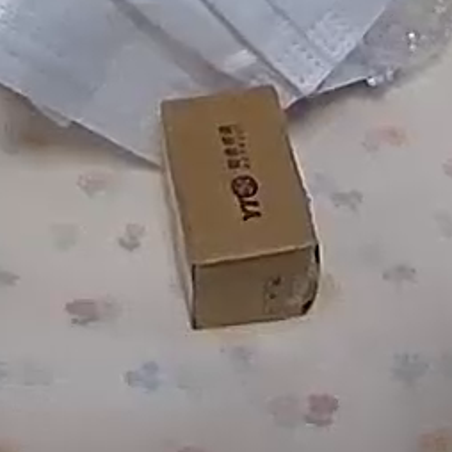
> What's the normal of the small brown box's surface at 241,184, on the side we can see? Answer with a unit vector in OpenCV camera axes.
[-0.03, -0.51, -0.86]
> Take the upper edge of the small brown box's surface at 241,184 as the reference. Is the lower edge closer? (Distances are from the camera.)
Yes.
